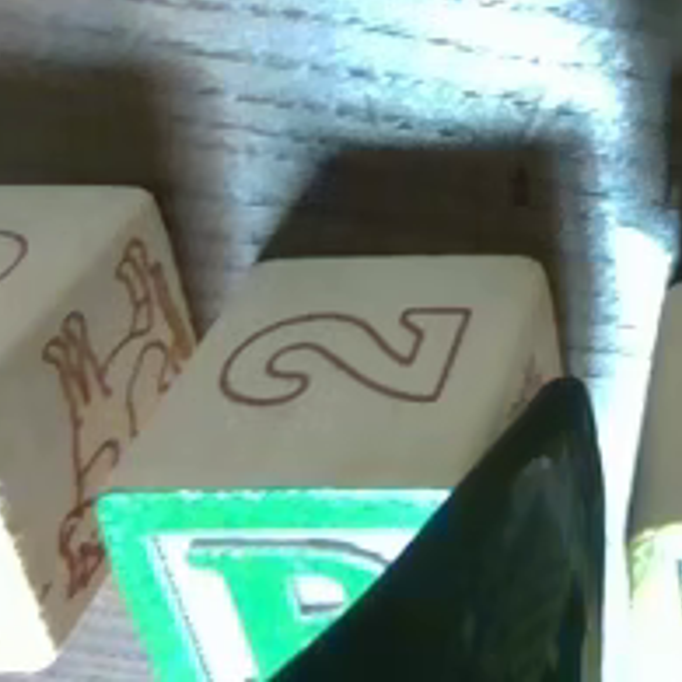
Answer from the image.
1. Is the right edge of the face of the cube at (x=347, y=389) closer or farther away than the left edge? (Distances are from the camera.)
closer
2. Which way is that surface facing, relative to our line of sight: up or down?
up
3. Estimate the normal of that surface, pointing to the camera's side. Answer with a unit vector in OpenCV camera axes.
[-0.20, -0.75, -0.64]
